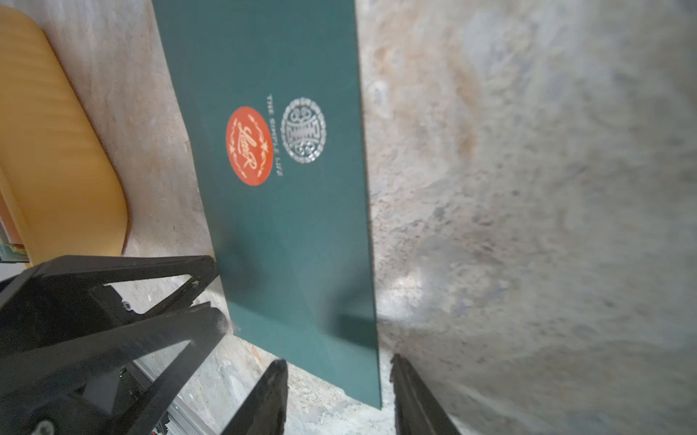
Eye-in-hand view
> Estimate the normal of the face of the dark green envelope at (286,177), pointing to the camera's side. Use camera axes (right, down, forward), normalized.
[-0.52, 0.24, -0.82]
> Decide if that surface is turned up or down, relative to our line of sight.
down
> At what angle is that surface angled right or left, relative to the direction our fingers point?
33° left
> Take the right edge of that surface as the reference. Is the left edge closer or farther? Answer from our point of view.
farther
